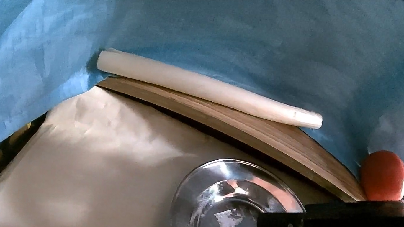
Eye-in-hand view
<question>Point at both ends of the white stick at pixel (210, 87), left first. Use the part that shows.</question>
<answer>(97, 63) and (318, 133)</answer>
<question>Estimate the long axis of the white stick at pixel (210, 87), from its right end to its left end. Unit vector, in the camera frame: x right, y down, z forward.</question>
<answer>[-0.94, -0.27, -0.20]</answer>
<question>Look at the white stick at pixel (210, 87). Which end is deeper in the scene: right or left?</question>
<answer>the right end</answer>
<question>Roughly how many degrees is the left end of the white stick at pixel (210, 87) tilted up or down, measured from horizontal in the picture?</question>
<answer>17 degrees up</answer>
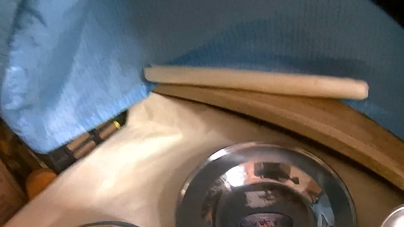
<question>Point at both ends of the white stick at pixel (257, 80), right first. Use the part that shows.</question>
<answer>(367, 103) and (144, 79)</answer>
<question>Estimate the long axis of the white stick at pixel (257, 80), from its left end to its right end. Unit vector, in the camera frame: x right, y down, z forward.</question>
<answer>[0.91, 0.05, -0.42]</answer>
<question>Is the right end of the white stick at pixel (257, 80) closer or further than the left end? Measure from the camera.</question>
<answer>closer</answer>
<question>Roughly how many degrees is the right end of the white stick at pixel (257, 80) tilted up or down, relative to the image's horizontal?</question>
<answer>6 degrees down</answer>
